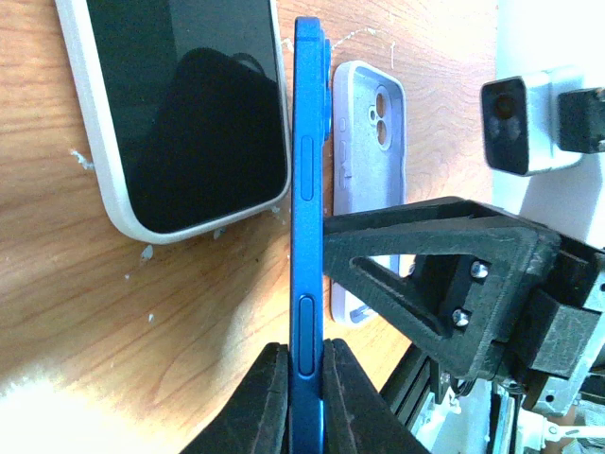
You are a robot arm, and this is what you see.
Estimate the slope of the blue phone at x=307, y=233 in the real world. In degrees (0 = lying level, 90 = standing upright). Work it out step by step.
Ends: upper x=312, y=17; lower x=302, y=453
Axis, lower to upper (right, down, forward): [0.02, -0.96, 0.27]
Up: [0.81, 0.07, -0.58]
Result: 12°
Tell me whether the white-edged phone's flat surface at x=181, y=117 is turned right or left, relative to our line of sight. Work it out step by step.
Normal (right, down, forward): [0.80, 0.08, -0.59]
Result: Right
